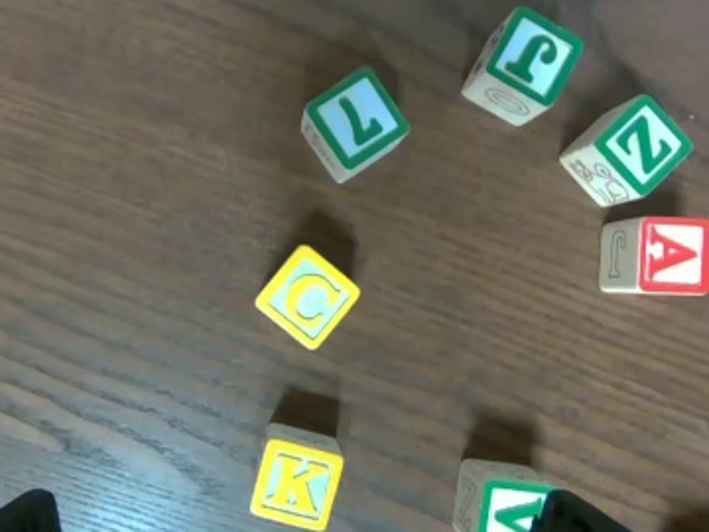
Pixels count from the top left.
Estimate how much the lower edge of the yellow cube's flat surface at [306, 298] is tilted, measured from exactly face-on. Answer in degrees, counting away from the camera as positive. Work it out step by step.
Normal (right, down, forward): x=0.12, y=0.00, z=-0.99
Result: 3
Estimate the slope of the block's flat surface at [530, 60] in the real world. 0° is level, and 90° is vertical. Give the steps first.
Normal (right, down, forward): x=0.13, y=-0.05, z=-0.99
Up: x=0.14, y=-0.05, z=-0.99
Result: 1°
